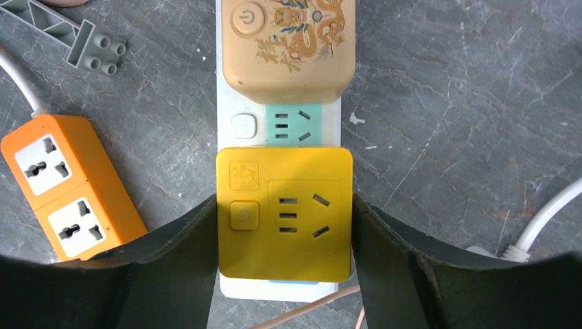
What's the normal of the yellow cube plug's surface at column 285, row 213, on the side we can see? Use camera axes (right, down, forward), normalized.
[-0.07, 0.06, -1.00]
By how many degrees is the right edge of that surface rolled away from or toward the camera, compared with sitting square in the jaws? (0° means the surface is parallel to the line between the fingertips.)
Toward by 4 degrees
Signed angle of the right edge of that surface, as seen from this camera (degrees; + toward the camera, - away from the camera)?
5
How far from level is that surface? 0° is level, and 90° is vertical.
2 degrees
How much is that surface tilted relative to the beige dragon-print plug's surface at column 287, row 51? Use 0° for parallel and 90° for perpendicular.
2 degrees
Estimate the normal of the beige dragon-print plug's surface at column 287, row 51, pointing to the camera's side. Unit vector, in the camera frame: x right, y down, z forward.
[-0.08, 0.09, -0.99]
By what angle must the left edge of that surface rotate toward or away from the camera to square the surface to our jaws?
Turn it toward the camera by 5 degrees
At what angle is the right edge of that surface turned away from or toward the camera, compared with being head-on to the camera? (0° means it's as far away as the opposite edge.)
Toward by 5 degrees
